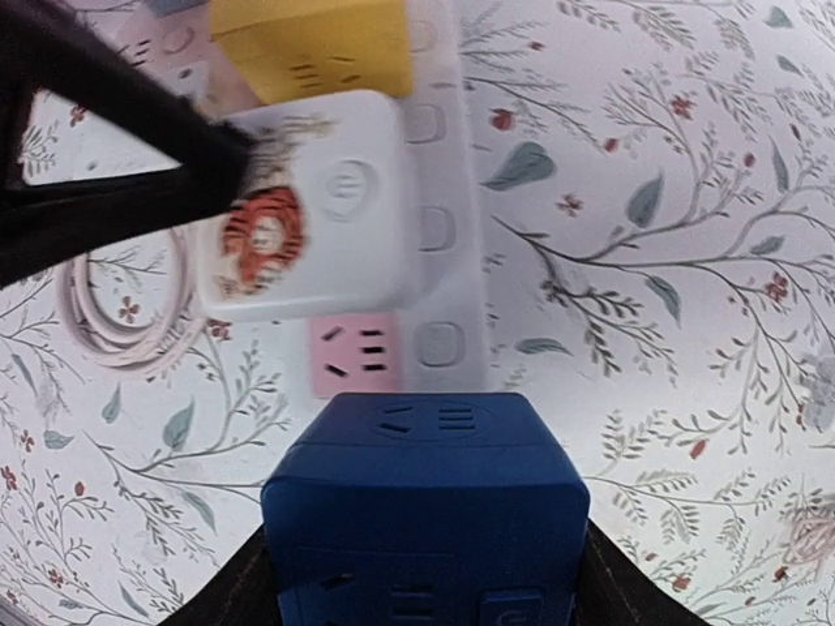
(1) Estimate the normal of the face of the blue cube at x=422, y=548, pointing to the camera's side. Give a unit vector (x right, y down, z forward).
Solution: (-0.02, 0.06, -1.00)
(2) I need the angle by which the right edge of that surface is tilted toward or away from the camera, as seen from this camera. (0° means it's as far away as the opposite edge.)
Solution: 1 deg toward the camera.
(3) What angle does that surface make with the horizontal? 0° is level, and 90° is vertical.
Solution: 4 deg.
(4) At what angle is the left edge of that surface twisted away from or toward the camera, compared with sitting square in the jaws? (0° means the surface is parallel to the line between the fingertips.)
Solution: 1 deg away from the camera.
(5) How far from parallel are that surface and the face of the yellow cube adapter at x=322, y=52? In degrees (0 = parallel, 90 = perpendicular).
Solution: 84 deg.
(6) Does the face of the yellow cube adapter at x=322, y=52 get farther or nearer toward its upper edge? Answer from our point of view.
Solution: Nearer.
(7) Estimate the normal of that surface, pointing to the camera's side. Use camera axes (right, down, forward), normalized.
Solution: (0.10, 0.99, -0.04)
